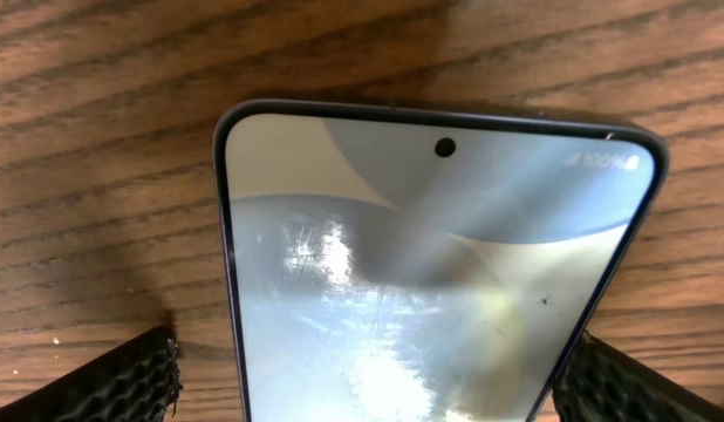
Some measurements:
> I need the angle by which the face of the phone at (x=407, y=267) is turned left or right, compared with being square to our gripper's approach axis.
1° left
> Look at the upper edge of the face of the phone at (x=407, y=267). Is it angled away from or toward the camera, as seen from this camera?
Toward
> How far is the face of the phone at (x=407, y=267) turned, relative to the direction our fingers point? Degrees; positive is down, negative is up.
2
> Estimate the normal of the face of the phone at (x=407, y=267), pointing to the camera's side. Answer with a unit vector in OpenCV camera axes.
x=0.00, y=0.47, z=-0.88
